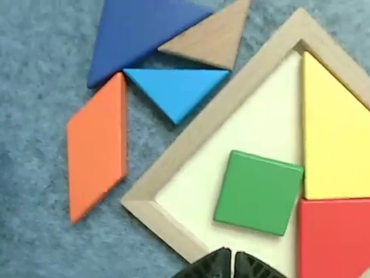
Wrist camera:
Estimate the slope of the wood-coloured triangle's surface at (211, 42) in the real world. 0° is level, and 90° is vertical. 1 degree
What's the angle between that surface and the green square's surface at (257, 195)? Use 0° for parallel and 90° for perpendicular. 3 degrees
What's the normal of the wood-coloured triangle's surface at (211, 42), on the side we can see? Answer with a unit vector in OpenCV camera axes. (-0.18, 0.03, -0.98)
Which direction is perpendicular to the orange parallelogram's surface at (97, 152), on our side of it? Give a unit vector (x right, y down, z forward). (-0.19, 0.01, -0.98)
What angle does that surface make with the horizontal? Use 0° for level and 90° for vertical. 0 degrees
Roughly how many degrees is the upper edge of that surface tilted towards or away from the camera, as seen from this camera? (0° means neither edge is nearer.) 3 degrees towards the camera
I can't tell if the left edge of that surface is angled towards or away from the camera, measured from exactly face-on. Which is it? Away from the camera
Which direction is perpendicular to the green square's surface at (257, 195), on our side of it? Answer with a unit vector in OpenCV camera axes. (-0.21, -0.01, -0.98)
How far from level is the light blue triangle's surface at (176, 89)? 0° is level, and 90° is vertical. 4 degrees
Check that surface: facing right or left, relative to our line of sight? Left
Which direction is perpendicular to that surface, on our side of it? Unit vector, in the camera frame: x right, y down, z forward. (-0.14, -0.03, -0.99)
